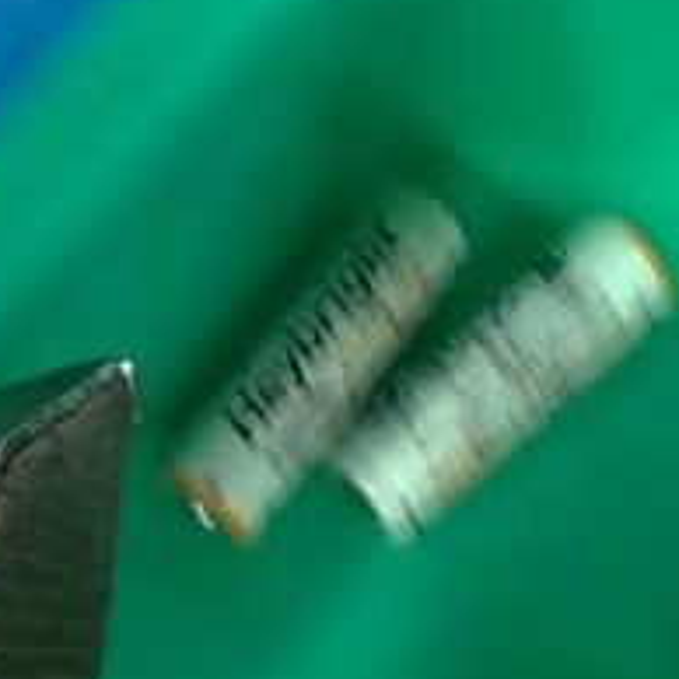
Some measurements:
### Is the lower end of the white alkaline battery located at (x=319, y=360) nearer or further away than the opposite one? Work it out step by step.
Ends: lower (x=197, y=517); upper (x=440, y=204)
Axis, upper to lower (right, down, forward): [-0.59, 0.77, -0.25]
Result: nearer

